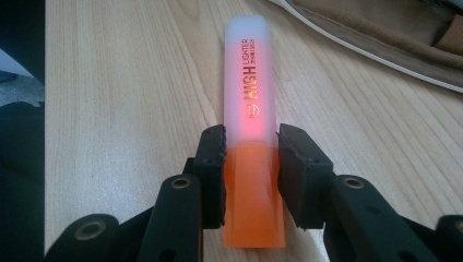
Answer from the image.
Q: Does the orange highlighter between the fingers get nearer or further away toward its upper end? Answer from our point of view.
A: Further away
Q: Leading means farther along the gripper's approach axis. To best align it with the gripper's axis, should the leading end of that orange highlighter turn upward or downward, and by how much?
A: Turn it 50° downward
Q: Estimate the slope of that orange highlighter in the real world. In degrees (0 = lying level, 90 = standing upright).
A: 1°
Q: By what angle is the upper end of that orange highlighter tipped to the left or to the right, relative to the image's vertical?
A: 1° to the left
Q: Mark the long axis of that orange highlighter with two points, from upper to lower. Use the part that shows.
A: <248, 15> and <253, 247>
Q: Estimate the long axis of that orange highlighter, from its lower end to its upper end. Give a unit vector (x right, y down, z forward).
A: (0.01, -0.92, 0.38)
